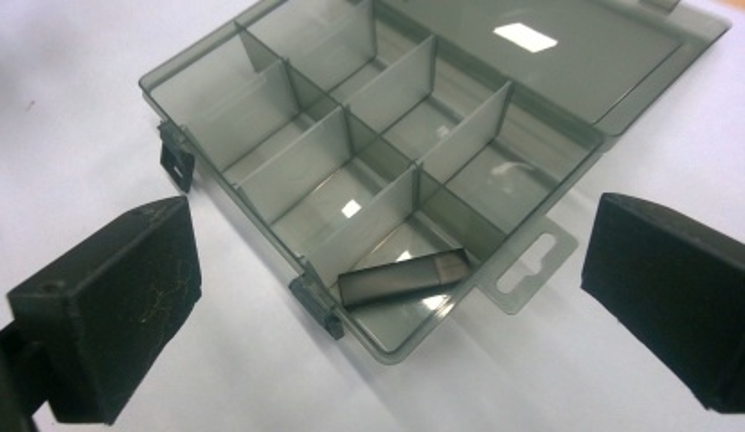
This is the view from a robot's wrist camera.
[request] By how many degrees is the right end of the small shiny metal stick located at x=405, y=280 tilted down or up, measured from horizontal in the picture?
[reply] Up by 13 deg.
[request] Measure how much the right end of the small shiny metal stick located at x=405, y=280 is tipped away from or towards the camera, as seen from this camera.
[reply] Away from the camera by 7 deg.
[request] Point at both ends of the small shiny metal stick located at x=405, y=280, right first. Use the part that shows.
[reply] x=472, y=264 and x=340, y=296
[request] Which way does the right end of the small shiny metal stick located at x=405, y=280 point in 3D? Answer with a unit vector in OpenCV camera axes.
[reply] [0.97, -0.22, 0.07]
